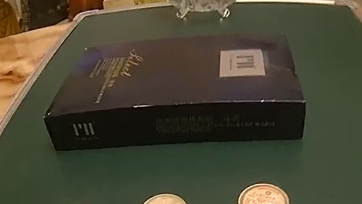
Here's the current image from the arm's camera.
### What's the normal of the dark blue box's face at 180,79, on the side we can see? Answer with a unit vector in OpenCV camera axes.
x=-0.11, y=-0.83, z=-0.55

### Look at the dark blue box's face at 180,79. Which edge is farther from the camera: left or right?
Left.

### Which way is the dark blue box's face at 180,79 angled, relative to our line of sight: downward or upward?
Up.

